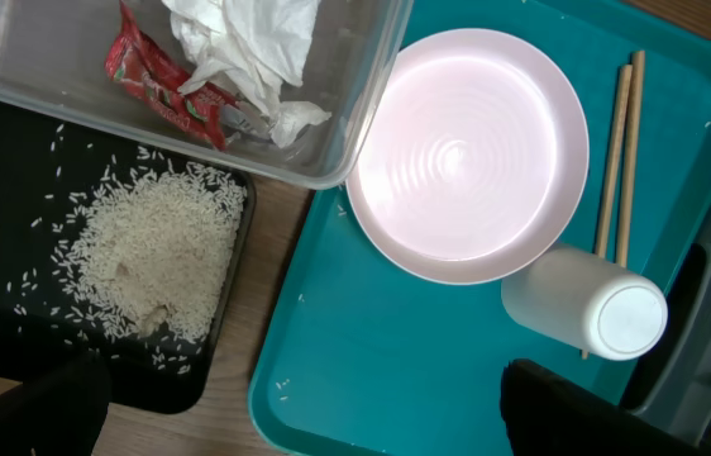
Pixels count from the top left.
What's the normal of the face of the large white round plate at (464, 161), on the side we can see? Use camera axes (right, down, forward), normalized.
[0.20, 0.13, -0.97]

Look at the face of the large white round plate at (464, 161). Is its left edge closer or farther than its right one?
closer

